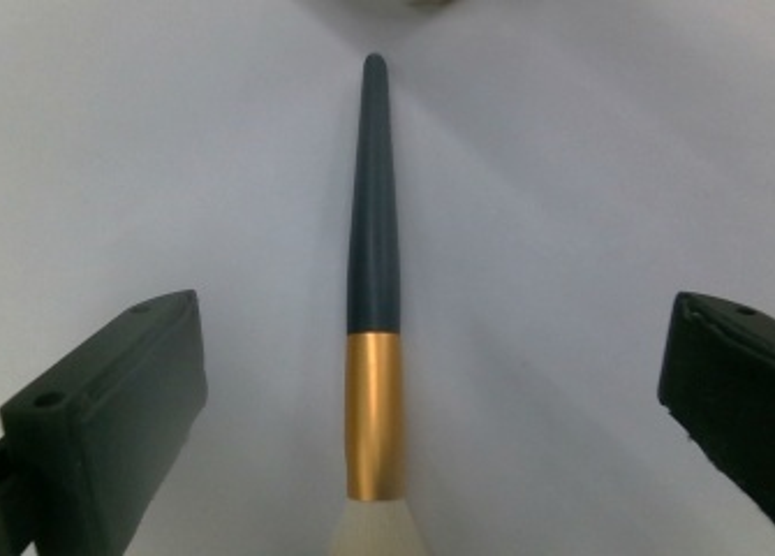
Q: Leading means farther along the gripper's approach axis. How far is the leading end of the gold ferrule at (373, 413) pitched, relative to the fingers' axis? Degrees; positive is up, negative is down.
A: 56
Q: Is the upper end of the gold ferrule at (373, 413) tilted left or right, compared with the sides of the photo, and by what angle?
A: 1° left
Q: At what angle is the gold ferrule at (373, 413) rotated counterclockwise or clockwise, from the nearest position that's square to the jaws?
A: 2° counterclockwise
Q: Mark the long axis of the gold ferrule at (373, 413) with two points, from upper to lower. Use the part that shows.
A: (371, 332) and (375, 500)
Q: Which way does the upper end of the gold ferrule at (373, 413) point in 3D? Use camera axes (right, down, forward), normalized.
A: [-0.03, -0.96, 0.28]
